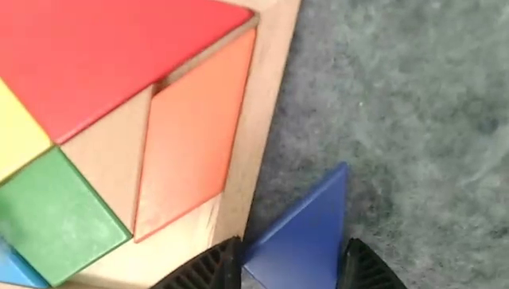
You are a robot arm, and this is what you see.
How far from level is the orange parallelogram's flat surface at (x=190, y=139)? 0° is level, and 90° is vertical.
2°
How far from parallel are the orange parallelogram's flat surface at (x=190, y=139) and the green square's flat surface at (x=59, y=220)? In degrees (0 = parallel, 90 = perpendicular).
1°
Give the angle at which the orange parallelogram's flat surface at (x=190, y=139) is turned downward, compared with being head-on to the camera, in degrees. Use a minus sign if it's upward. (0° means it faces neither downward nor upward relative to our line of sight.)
11
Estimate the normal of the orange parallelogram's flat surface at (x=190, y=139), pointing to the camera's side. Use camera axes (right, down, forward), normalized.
[-0.07, 0.20, -0.98]
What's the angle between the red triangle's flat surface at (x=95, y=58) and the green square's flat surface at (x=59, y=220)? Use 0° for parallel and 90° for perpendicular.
1°
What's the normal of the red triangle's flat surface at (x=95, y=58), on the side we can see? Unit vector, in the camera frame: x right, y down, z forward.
[-0.07, 0.18, -0.98]
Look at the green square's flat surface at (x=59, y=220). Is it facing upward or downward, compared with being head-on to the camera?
Downward
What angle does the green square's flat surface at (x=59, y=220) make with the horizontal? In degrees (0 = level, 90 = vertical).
2°
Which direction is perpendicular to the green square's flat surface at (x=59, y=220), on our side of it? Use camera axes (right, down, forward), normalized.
[-0.06, 0.18, -0.98]
